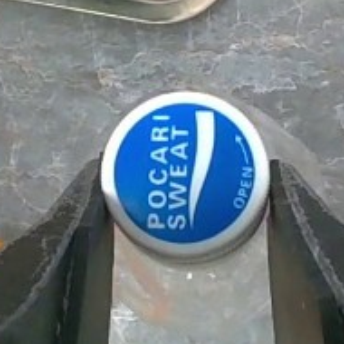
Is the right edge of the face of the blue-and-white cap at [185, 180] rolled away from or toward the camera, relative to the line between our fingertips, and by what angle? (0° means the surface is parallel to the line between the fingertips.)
1 deg away from the camera.
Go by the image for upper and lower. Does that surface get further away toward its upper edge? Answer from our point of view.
Yes.
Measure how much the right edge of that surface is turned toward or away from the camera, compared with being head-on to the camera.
1 deg toward the camera.
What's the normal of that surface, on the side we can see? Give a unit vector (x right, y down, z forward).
(-0.03, -0.27, -0.96)
